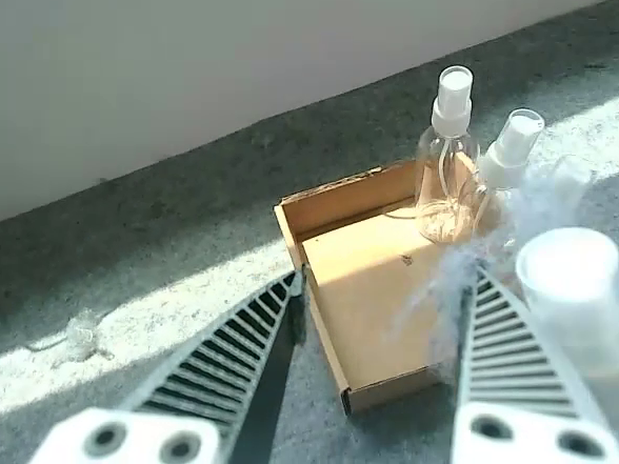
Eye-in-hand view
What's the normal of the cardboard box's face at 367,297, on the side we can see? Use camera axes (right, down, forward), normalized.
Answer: [-0.12, -0.60, -0.79]
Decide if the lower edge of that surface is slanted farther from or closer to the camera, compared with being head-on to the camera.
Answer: closer to the camera
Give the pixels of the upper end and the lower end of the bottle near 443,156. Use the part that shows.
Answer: 459,65 and 429,241
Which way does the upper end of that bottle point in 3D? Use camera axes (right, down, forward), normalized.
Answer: [-0.10, -0.58, -0.81]
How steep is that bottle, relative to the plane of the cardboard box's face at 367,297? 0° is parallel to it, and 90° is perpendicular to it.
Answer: 88°
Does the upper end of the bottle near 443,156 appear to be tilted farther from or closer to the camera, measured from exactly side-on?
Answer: closer to the camera
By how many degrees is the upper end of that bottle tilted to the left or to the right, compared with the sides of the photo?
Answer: 10° to the right
